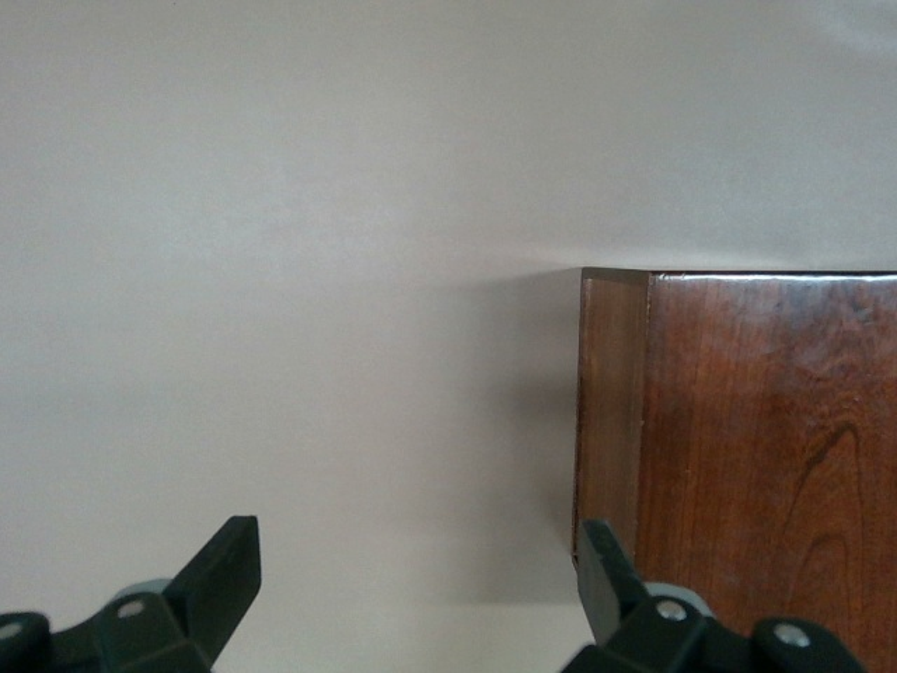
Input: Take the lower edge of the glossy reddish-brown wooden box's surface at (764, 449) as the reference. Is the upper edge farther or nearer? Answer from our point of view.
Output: Nearer
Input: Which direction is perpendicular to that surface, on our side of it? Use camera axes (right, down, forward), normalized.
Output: (-0.01, 0.14, -0.99)
